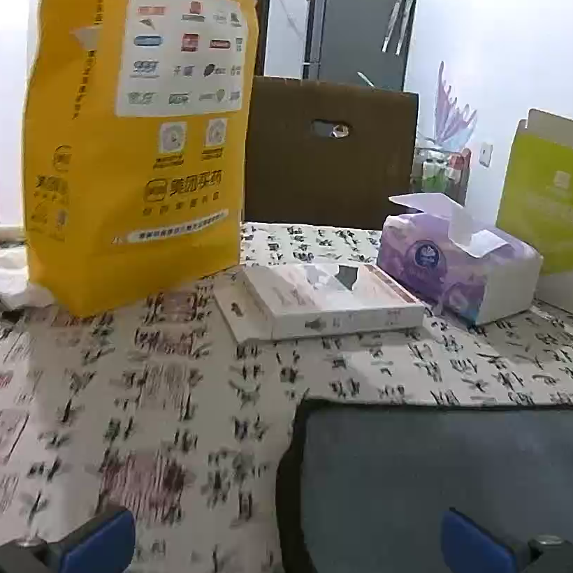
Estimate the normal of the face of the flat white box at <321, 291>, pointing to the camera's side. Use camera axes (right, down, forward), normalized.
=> x=0.09, y=-0.91, z=-0.42
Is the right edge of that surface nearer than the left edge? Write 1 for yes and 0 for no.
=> 0
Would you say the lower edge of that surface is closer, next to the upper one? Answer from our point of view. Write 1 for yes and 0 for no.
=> 1
